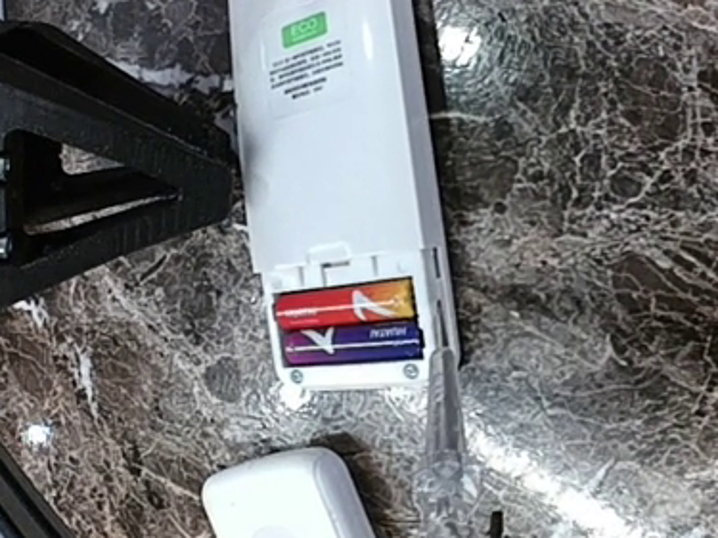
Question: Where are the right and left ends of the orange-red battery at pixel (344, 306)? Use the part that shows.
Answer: (414, 297) and (275, 313)

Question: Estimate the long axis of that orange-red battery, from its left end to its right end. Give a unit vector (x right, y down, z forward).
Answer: (0.87, -0.13, -0.47)

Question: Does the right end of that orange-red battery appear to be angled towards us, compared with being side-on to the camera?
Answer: Yes

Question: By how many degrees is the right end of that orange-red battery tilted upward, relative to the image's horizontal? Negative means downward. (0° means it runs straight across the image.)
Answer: 7

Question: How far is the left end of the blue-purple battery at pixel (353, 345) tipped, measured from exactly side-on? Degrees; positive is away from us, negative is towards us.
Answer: 30

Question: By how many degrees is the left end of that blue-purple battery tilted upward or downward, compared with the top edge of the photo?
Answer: Downward by 4°

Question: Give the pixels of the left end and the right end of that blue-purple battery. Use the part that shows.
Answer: (283, 349) and (422, 339)

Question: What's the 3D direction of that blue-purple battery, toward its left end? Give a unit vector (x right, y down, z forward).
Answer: (-0.87, 0.12, 0.48)

